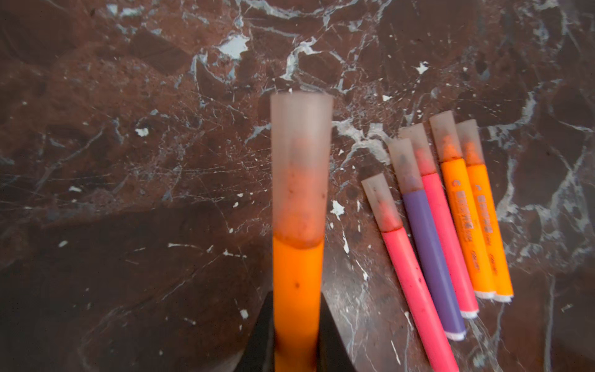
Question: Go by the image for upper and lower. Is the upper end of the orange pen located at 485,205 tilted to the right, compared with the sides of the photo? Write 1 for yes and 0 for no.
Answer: 0

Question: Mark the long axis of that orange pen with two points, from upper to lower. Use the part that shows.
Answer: 466,120 and 507,302

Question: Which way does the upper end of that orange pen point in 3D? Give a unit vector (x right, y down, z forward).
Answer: (-0.13, -0.98, 0.12)

